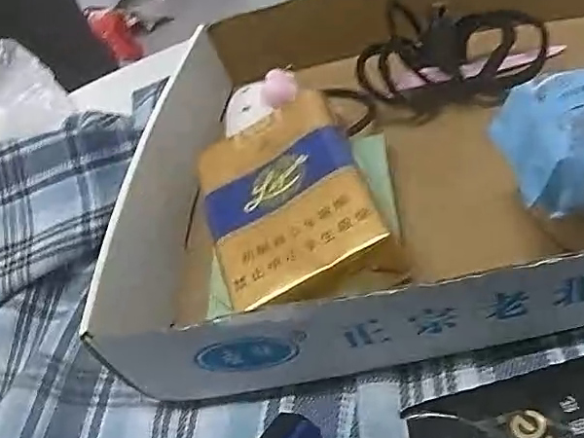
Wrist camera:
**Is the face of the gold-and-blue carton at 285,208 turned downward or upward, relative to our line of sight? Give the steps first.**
Normal (right, down, forward): x=-0.43, y=-0.62, z=-0.65
Result: upward

